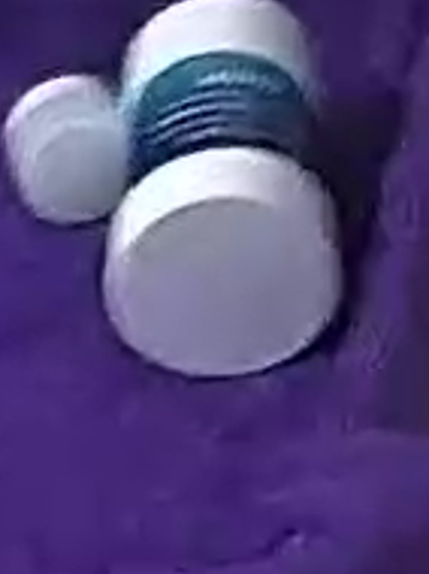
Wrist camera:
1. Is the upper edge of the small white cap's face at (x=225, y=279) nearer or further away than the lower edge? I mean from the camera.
nearer
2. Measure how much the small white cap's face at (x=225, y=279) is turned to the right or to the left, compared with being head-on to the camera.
left by 1 deg
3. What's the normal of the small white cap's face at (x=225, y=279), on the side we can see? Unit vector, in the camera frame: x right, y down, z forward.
x=-0.02, y=0.51, z=-0.86
